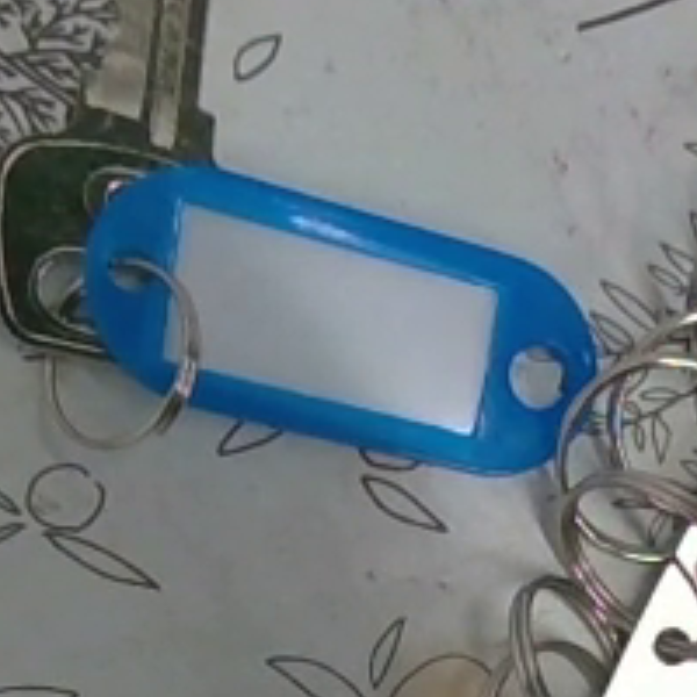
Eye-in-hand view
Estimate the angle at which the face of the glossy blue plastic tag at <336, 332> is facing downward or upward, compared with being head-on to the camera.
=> 8° up
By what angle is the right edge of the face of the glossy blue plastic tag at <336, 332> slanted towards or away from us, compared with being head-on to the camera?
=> 2° away
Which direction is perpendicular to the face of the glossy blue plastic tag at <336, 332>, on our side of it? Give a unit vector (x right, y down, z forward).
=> [0.04, -0.13, -0.99]
